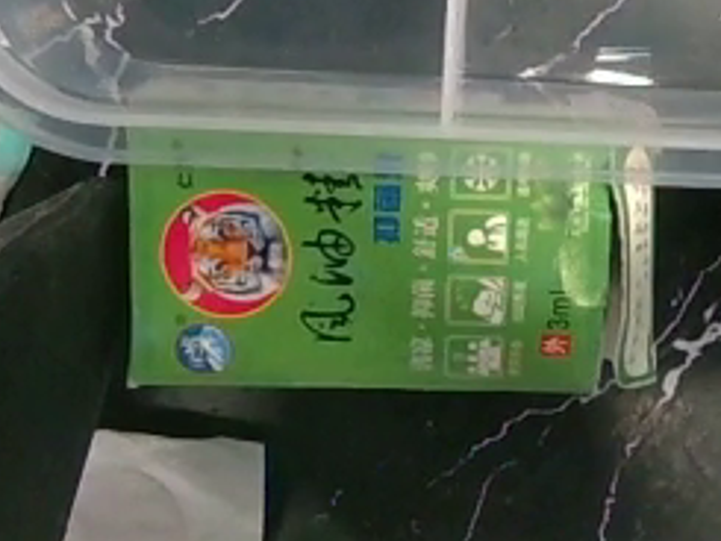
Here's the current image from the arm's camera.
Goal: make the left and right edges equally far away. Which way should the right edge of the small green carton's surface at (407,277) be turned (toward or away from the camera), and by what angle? Turn it 3° away from the camera
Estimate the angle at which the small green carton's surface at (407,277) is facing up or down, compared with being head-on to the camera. 23° down
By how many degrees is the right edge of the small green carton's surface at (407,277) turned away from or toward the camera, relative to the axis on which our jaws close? 0°
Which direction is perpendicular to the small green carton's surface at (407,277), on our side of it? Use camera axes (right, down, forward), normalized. x=-0.09, y=0.38, z=-0.92
